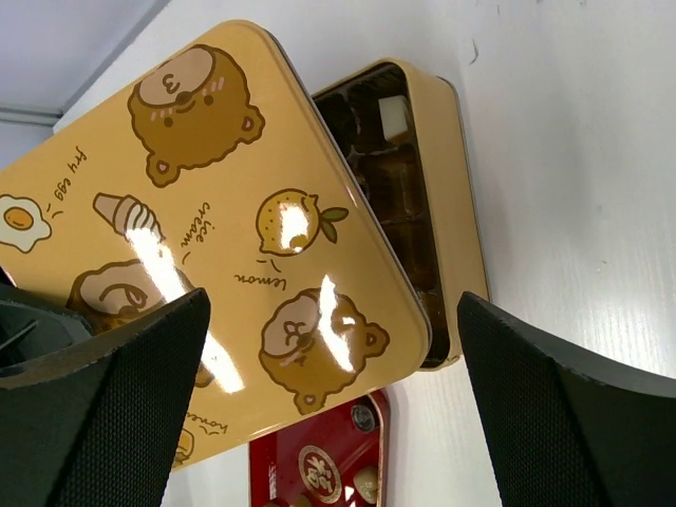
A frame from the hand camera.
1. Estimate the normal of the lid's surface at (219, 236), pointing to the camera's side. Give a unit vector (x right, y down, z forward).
(-0.18, 0.14, -0.97)
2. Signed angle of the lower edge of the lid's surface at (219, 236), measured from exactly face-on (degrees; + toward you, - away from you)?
-6
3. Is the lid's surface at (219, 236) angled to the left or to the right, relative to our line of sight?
Left
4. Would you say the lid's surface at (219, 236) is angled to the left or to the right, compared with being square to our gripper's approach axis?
Left
